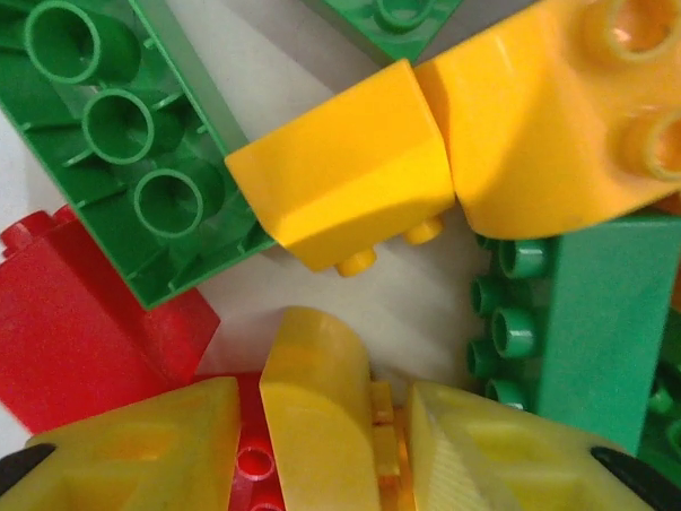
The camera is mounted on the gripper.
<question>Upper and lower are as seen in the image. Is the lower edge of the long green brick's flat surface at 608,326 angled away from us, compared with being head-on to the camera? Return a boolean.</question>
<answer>true</answer>
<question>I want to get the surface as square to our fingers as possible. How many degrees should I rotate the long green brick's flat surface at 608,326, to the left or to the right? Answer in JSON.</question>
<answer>{"turn": "right", "degrees": 3}</answer>
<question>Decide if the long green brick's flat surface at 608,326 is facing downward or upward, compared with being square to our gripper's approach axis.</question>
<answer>up</answer>
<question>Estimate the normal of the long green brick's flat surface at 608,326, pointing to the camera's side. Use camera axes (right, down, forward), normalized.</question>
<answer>(-0.02, 0.34, -0.94)</answer>
